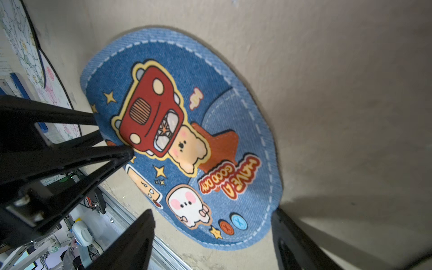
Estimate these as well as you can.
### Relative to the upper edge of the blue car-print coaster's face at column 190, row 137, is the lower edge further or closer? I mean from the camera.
Further.

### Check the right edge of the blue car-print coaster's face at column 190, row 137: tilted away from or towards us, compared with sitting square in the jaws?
Towards us.

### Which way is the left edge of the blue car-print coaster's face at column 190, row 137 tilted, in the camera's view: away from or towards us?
Away from us.

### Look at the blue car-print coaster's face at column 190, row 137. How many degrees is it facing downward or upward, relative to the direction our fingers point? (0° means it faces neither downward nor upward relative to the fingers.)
Downward by 2 degrees.

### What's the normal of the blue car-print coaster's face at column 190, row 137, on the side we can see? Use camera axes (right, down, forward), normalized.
[-0.48, 0.41, -0.77]

